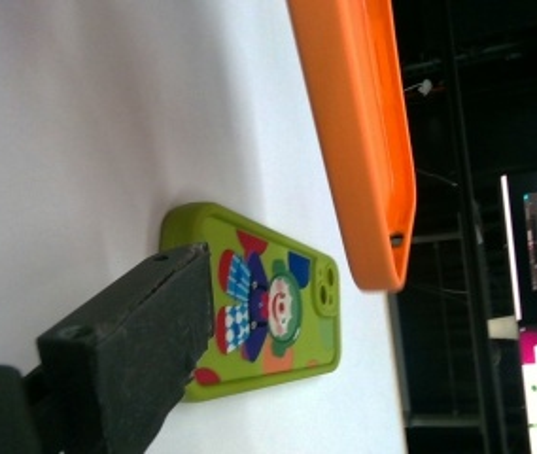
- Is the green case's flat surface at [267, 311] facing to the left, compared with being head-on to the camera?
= nope
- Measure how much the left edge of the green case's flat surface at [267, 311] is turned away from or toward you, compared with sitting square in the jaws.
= 72 degrees toward me
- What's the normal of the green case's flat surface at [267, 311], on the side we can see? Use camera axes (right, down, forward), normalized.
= (0.87, -0.11, -0.49)
